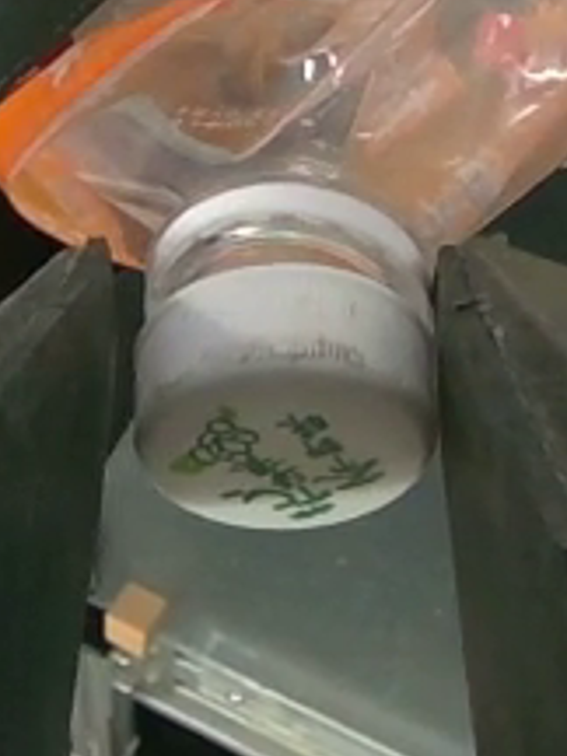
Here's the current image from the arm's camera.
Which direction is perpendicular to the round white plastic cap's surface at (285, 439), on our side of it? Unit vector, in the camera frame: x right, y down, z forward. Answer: [-0.02, 0.65, -0.76]
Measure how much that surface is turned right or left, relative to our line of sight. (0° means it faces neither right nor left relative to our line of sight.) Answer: left by 1 deg
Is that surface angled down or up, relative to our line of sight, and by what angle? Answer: down by 43 deg
